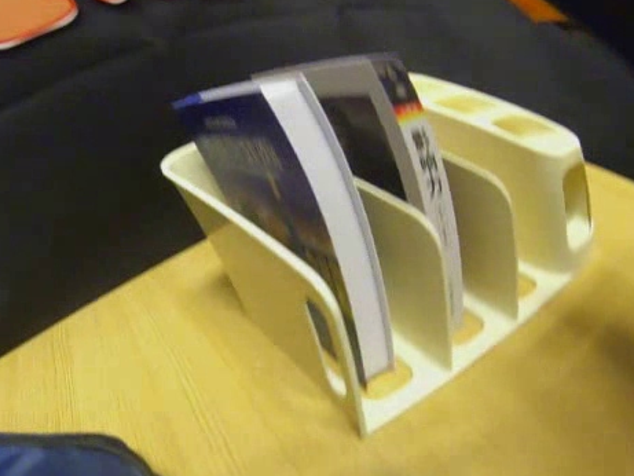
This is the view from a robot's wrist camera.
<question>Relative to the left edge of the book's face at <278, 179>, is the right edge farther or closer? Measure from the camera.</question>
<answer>closer</answer>
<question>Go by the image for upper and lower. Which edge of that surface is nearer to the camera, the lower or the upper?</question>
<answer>the upper edge</answer>
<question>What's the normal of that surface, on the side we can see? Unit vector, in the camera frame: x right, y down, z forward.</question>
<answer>(-0.81, 0.39, -0.43)</answer>
